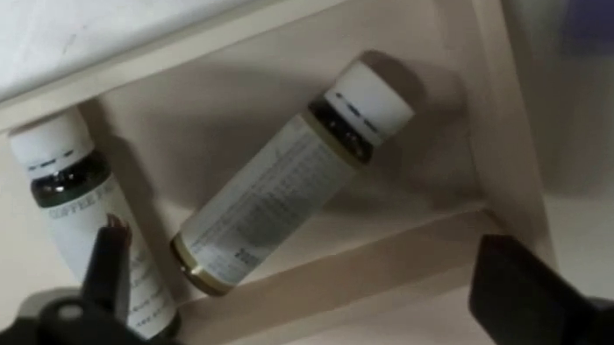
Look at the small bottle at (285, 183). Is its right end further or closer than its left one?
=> closer
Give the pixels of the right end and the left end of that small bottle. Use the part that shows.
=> (386, 83) and (188, 280)
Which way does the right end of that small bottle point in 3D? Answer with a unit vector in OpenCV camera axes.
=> x=0.70, y=-0.70, z=-0.16
